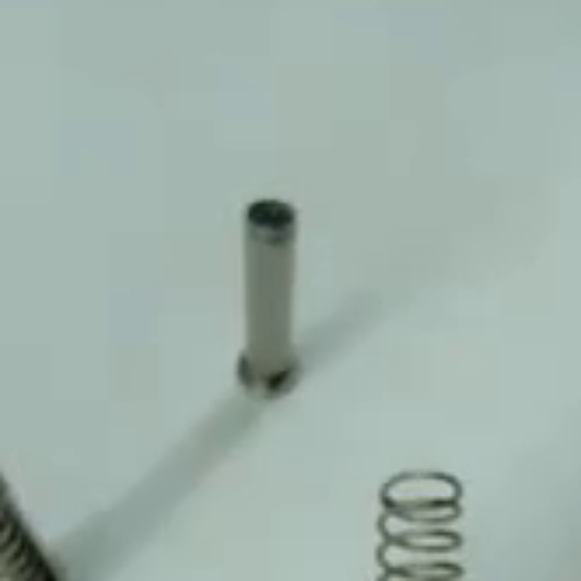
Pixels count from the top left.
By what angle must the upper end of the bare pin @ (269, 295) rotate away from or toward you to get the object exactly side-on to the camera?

turn it 49° away from me

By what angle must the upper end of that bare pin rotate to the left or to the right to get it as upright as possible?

0°

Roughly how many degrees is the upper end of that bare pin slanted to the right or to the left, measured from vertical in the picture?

1° to the right

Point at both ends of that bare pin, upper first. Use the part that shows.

(272, 200) and (268, 390)

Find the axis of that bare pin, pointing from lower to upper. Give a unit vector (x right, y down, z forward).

(0.04, -0.67, -0.74)

